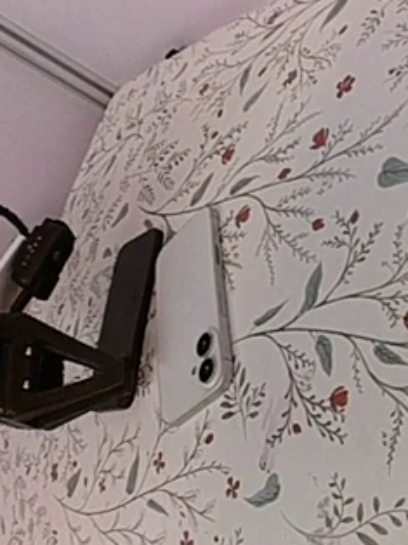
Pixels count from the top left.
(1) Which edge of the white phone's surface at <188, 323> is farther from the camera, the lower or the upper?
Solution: upper
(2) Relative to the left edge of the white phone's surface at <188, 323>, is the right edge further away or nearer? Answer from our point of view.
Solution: nearer
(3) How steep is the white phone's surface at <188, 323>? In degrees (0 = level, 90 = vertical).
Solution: 1 degree
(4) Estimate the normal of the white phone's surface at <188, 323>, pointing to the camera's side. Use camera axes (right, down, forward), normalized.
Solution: x=-0.81, y=-0.35, z=-0.48
